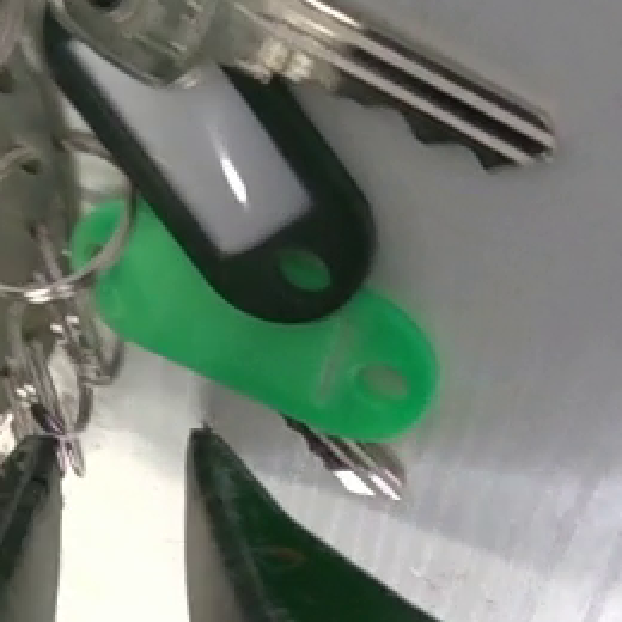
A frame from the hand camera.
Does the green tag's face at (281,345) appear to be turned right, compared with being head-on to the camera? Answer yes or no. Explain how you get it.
Normal (right, down, forward): x=-0.29, y=0.49, z=-0.82
Result: No.
